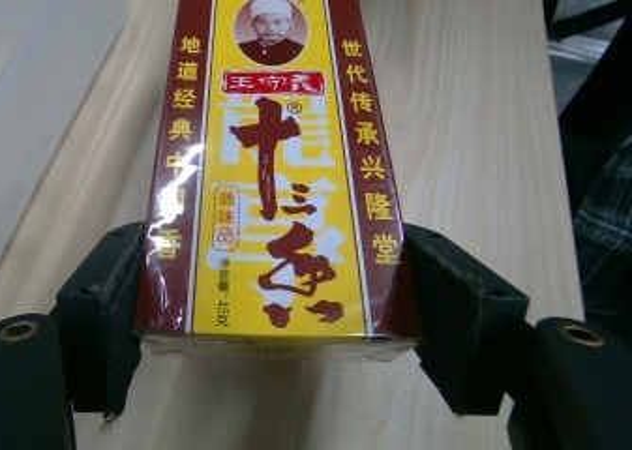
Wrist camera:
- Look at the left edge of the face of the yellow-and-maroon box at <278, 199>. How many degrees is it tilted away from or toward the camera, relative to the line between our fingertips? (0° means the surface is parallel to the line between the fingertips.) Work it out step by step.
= Normal (right, down, forward): [0.19, -0.37, -0.91]
Line between the fingertips: [0.98, 0.00, 0.20]
Result: 0°
